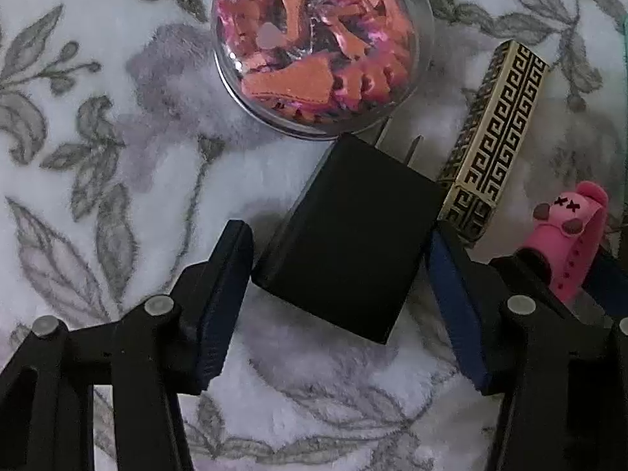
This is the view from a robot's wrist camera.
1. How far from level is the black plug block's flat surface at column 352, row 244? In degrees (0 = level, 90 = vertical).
5 degrees
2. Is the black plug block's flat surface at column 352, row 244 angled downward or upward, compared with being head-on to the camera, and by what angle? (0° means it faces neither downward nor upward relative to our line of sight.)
Downward by 2 degrees
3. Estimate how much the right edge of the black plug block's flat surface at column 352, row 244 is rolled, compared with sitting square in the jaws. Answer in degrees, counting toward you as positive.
-11
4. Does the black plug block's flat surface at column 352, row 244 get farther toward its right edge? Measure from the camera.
Yes
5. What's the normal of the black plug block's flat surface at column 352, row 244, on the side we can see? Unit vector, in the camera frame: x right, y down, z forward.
(0.16, 0.01, -0.99)
